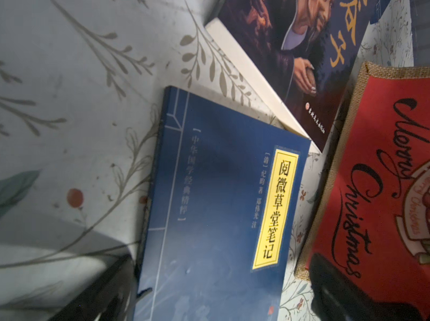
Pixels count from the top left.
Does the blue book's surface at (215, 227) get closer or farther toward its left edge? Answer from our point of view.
closer

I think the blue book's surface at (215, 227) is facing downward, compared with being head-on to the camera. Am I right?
yes

